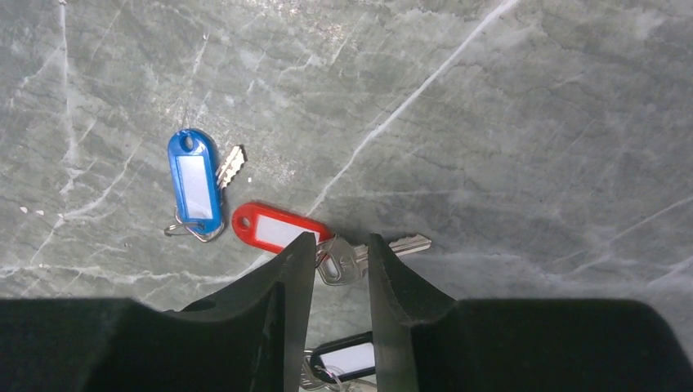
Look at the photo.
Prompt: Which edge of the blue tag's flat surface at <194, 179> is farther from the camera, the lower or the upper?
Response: Lower

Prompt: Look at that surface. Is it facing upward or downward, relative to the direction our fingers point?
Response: Up

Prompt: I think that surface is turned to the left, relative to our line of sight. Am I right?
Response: Yes

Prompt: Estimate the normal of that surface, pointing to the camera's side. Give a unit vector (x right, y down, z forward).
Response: x=-0.23, y=0.28, z=-0.93

